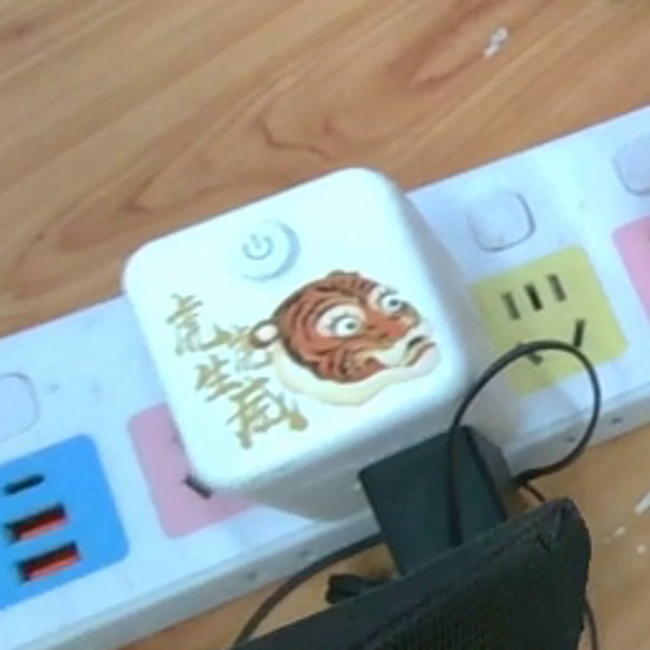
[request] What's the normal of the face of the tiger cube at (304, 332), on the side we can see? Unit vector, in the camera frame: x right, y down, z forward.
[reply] x=-0.34, y=-0.29, z=-0.90
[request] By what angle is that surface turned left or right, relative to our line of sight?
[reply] left by 21°
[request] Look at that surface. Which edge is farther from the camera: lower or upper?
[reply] upper
